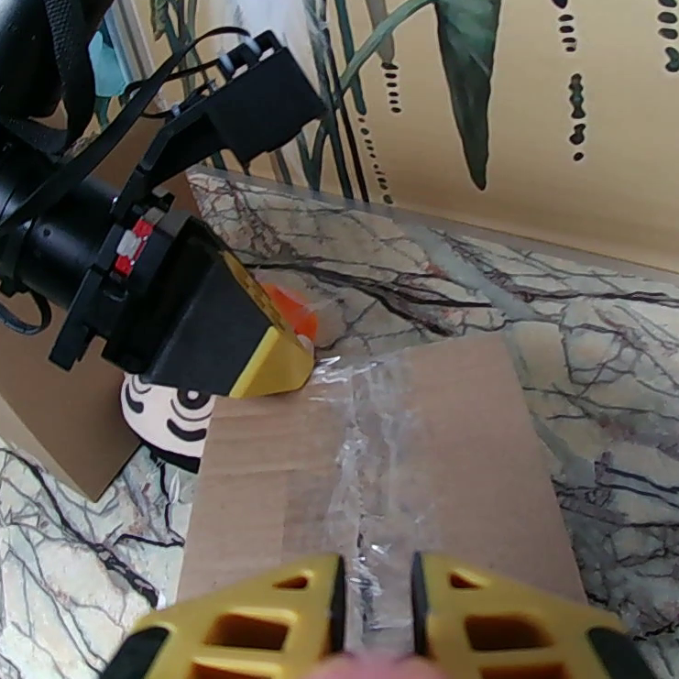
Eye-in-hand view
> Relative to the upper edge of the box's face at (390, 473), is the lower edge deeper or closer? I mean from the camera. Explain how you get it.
Normal (right, down, forward): [-0.22, -0.72, -0.65]
Result: closer
